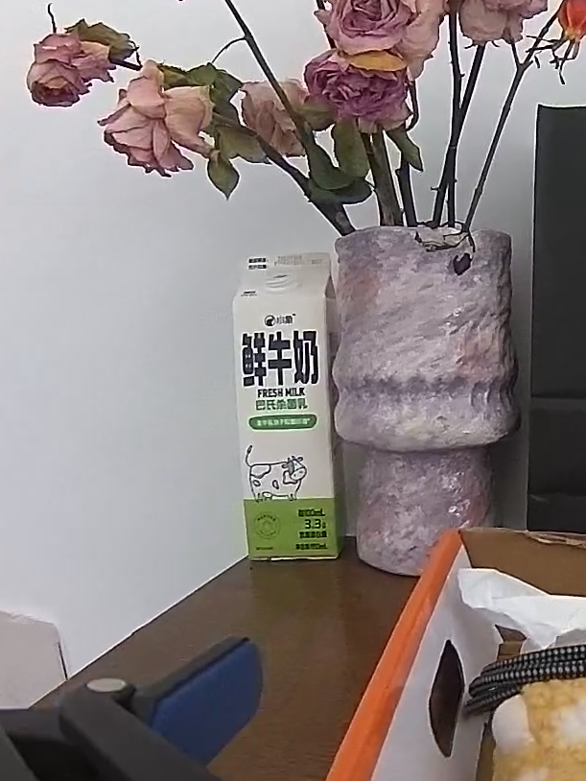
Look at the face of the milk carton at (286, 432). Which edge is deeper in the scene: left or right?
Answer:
left
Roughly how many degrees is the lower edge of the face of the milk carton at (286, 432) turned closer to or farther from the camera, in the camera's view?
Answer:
8° farther
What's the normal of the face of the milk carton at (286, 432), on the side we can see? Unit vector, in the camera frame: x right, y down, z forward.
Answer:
(-0.21, 0.07, -0.98)
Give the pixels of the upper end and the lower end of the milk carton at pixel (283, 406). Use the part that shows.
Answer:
(281, 254) and (292, 559)
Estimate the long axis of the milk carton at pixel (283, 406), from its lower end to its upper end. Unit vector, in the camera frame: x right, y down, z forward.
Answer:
(-0.04, -1.00, -0.06)
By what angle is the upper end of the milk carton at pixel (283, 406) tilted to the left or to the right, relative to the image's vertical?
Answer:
2° left
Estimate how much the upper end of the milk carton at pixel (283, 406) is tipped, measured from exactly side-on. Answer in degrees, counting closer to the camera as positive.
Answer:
5
